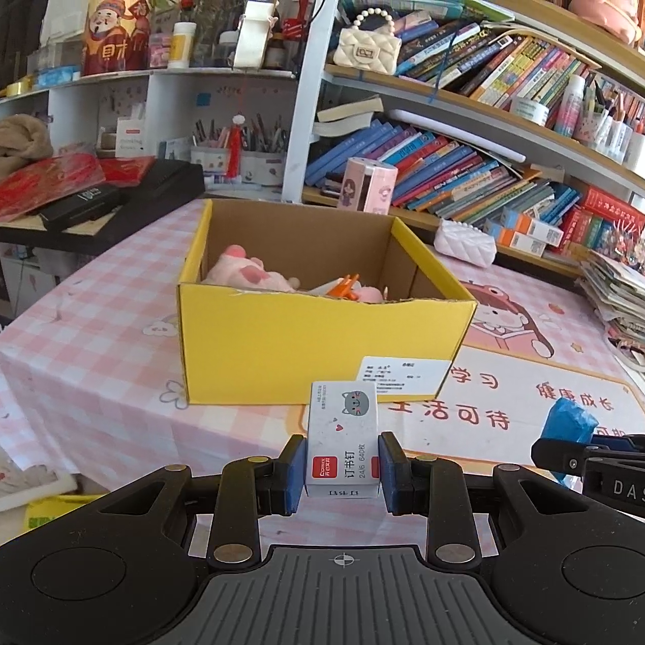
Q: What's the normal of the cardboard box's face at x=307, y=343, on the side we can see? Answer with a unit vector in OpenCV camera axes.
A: [0.17, 0.57, -0.80]
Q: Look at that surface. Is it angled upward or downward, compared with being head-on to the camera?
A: Down
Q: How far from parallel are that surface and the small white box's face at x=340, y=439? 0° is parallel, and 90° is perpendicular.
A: 85°
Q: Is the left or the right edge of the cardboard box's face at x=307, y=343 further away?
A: Right
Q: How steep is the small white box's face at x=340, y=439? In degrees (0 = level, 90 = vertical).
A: 14°
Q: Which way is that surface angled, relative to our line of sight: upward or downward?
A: Up
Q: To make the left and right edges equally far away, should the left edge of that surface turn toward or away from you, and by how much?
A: Turn it 1° toward me
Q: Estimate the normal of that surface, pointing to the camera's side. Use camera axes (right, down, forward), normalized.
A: [-0.04, -0.75, -0.66]
